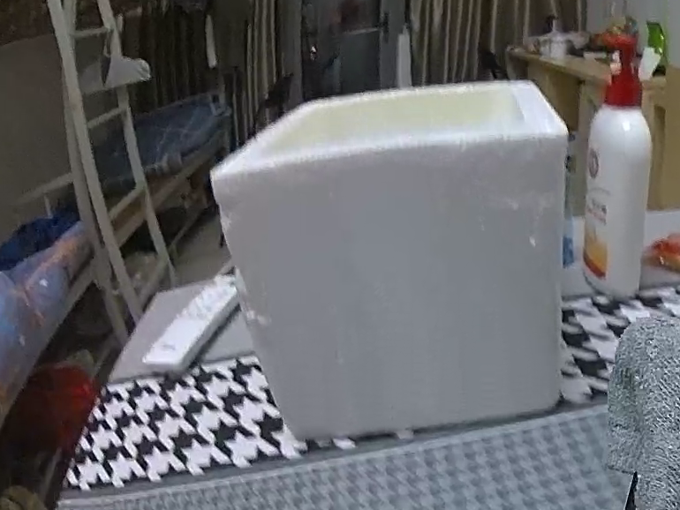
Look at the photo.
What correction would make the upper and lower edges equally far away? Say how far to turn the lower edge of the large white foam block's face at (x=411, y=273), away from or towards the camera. turn it 27° towards the camera
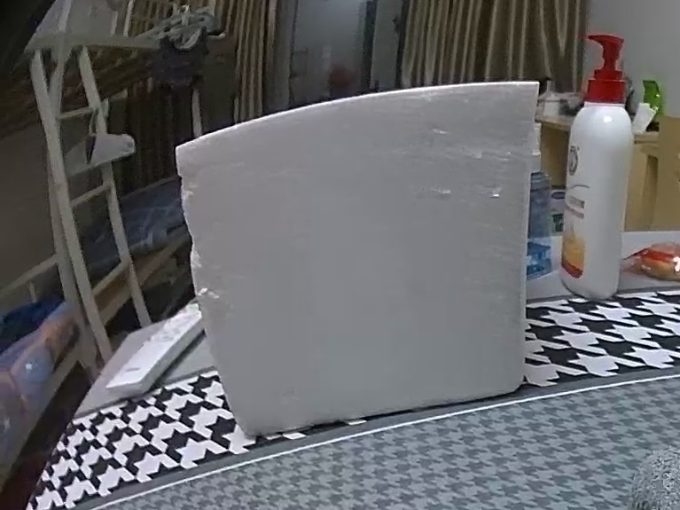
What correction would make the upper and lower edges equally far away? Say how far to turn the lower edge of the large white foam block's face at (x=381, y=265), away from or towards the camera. turn it 19° towards the camera
